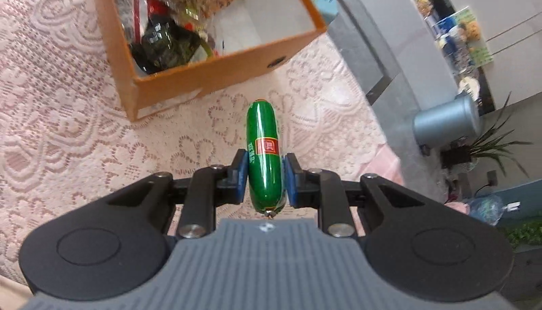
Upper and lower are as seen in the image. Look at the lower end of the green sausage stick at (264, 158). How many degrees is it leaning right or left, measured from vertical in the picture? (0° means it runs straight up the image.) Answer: Right by 6 deg
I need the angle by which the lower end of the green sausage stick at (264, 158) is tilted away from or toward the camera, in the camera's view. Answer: Toward by 23 deg
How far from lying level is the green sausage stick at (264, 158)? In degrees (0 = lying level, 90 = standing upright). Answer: 16 deg
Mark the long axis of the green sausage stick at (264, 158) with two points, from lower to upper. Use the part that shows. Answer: (271, 216) and (259, 99)
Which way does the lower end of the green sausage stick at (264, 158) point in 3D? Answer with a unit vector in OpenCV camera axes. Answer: [0.11, 0.92, -0.39]
